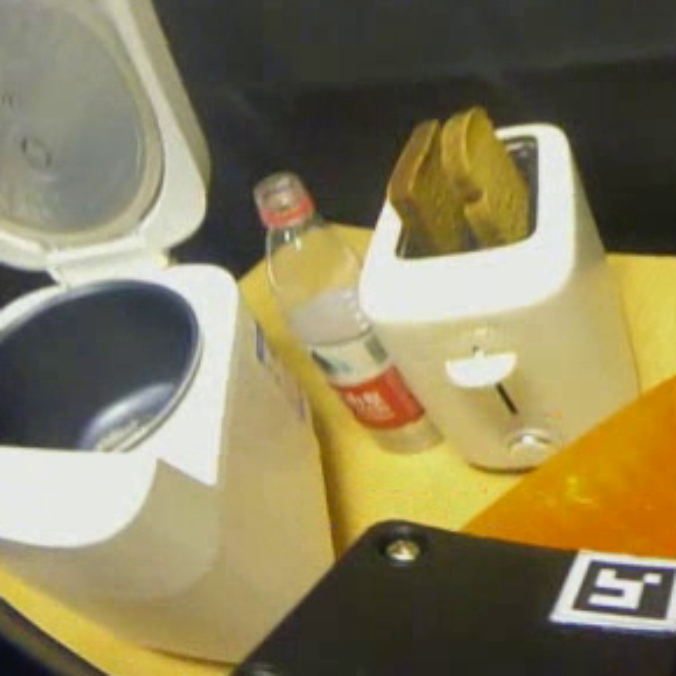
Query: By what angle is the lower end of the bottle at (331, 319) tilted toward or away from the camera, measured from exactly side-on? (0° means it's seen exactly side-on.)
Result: 30° away
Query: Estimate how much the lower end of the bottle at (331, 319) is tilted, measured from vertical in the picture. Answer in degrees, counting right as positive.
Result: 28
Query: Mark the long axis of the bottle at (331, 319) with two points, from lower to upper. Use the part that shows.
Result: (412, 453) and (267, 177)
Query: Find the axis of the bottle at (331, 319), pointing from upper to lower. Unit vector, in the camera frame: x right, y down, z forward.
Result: [0.36, 0.79, 0.50]
